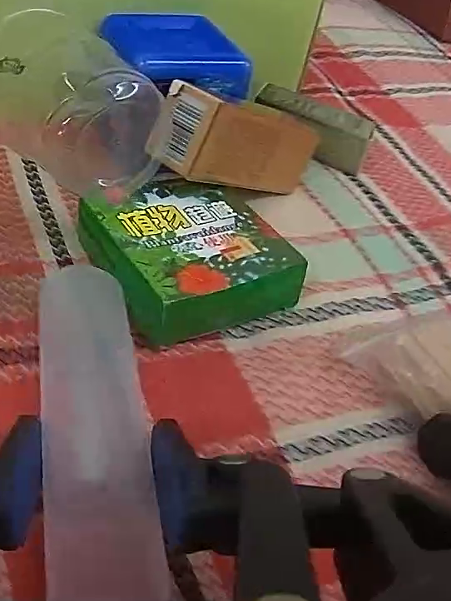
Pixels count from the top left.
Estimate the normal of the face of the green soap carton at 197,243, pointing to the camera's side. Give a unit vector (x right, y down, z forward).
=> [0.25, -0.71, -0.66]
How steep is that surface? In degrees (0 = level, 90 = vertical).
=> 3°
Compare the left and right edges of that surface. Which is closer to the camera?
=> left
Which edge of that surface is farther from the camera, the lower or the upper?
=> upper
